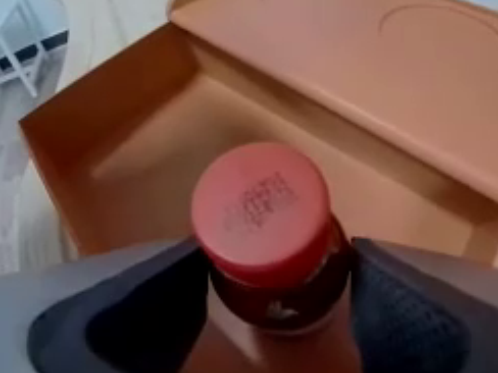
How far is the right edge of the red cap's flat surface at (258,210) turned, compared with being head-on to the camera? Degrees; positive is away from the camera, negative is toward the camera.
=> -7
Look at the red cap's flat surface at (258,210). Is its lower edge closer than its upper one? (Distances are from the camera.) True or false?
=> True.
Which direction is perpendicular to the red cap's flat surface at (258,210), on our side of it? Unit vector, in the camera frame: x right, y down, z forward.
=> [-0.14, -0.37, -0.92]
